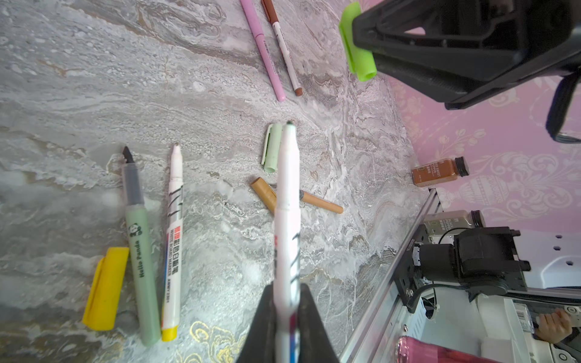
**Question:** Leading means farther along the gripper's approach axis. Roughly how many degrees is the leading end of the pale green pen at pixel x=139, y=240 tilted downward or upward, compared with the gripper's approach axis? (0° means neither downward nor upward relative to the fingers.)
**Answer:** 56 deg upward

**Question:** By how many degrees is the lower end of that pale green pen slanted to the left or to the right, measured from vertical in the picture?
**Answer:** 7 deg to the right

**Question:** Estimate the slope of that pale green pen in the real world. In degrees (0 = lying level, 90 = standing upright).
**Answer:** 0 deg

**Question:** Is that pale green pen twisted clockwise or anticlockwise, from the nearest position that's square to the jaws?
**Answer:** Anticlockwise

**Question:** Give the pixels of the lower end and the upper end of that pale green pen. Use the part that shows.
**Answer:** x=152, y=344 and x=127, y=146

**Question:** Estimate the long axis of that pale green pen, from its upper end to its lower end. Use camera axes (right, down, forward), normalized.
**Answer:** (0.23, 0.97, -0.11)

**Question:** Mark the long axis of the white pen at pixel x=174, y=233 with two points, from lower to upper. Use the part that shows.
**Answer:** x=170, y=340 and x=177, y=144

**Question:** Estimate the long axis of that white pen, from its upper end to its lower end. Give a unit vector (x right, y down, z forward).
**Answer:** (0.10, 0.97, -0.24)

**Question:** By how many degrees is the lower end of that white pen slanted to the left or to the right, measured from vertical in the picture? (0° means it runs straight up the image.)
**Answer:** 2 deg to the left

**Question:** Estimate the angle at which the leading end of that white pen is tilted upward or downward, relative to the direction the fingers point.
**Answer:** 48 deg upward

